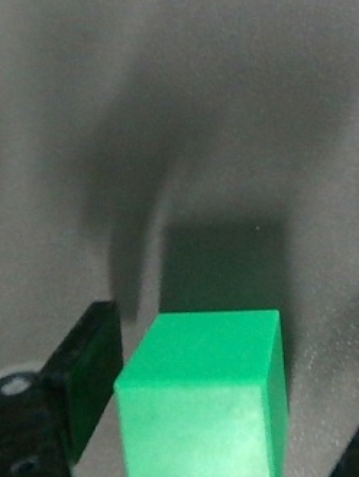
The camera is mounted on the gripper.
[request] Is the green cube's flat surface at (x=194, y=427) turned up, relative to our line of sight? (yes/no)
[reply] no
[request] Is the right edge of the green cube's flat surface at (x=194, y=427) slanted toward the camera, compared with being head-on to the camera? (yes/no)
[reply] yes
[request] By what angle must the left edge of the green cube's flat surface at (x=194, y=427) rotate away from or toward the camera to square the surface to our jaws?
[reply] turn it toward the camera by 3°
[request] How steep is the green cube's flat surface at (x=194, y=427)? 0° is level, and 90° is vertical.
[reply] 7°
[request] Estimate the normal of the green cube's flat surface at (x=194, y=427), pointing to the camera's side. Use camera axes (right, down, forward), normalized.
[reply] (-0.22, 0.19, -0.96)
